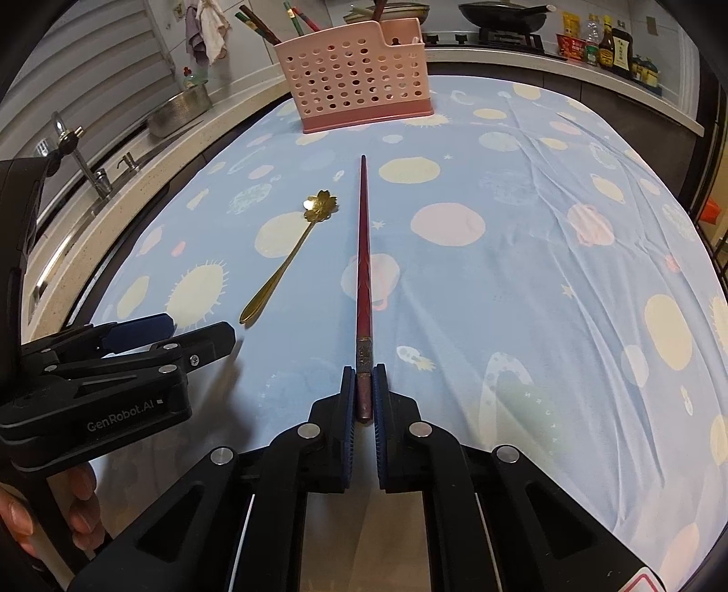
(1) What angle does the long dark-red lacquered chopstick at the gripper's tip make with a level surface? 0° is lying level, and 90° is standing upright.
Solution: 1 degree
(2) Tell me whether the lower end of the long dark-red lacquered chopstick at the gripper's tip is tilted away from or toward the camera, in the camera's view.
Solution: Toward
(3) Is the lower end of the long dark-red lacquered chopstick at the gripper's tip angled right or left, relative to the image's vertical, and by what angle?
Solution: 0 degrees
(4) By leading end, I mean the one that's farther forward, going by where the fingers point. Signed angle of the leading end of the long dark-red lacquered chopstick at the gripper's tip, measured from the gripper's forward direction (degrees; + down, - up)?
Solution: -40
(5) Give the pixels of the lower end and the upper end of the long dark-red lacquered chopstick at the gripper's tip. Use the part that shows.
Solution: 363,422 and 364,155
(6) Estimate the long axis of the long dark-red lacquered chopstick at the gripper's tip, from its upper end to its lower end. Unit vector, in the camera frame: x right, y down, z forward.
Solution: [0.00, 0.80, -0.61]
